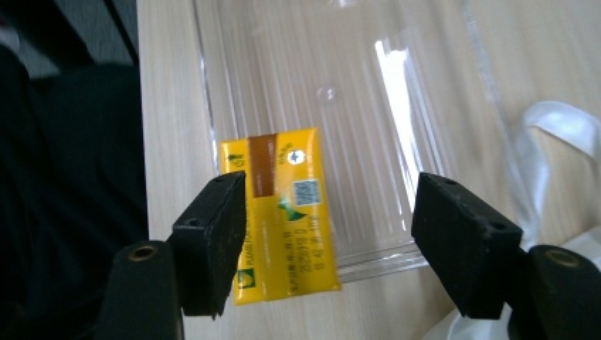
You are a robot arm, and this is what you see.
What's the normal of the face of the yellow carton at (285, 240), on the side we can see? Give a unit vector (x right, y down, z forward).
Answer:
x=-0.09, y=-0.10, z=-0.99
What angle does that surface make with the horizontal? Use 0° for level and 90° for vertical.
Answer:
8 degrees
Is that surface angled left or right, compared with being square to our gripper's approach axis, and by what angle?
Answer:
left by 6 degrees
